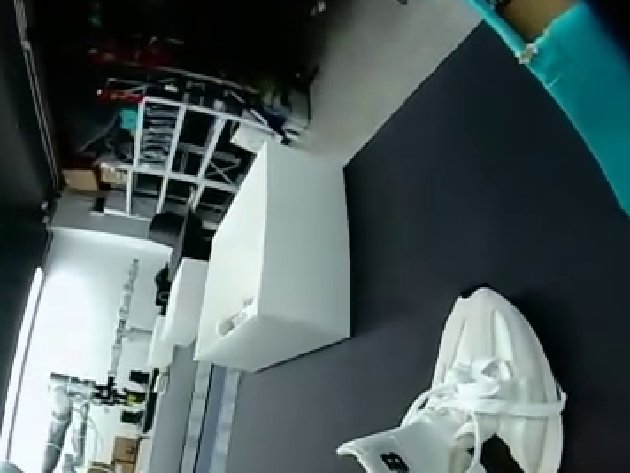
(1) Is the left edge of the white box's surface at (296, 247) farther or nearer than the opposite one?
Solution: Nearer
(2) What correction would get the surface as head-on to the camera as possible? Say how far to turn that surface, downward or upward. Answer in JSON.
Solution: {"turn": "down", "degrees": 29}
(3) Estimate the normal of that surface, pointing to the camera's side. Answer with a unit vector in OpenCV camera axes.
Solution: x=0.52, y=-0.45, z=-0.73
